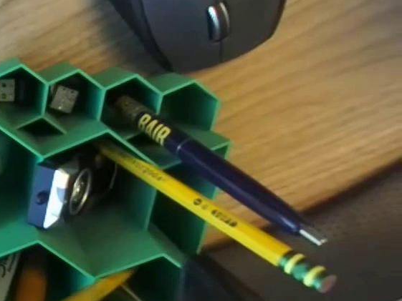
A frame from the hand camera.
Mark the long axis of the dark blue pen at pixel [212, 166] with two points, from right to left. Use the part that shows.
[323, 243] and [115, 99]
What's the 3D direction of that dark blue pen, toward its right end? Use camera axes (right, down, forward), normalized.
(0.65, 0.50, -0.57)
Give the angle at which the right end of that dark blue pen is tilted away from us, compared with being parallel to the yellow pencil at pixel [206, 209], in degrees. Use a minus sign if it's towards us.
3
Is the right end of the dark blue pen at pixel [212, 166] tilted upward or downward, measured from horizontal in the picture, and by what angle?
down by 35°
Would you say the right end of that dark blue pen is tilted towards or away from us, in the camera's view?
towards
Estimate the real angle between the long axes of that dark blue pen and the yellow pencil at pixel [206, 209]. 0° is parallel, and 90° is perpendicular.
7°
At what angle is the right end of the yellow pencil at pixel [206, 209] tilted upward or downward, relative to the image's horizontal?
down by 32°
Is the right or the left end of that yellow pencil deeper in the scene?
left
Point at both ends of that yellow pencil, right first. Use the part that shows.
[331, 286] and [101, 144]
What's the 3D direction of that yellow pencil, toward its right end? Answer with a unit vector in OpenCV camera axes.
(0.68, 0.40, -0.61)
